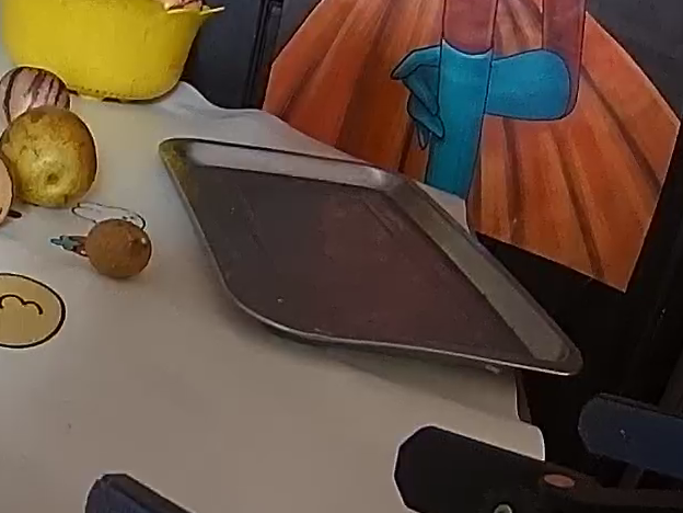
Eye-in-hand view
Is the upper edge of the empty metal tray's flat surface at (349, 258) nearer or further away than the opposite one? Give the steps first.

Normal (right, down, forward): x=0.28, y=-0.91, z=-0.32
Result: Further away.

